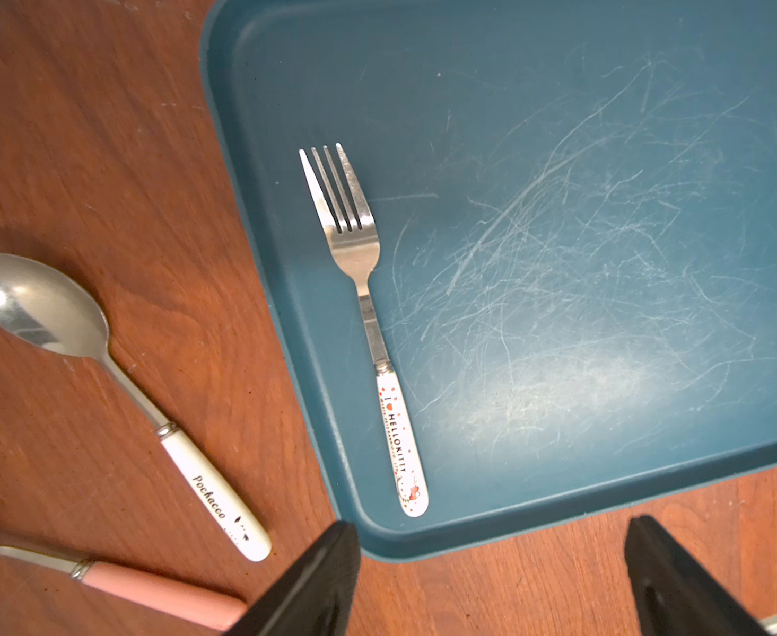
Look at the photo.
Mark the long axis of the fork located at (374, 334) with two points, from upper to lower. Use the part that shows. (328, 144) and (418, 515)
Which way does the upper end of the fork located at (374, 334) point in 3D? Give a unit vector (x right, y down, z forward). (-0.23, -0.96, -0.14)
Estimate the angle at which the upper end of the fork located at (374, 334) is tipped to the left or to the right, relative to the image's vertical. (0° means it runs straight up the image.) 14 degrees left
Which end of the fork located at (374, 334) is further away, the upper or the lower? Lower
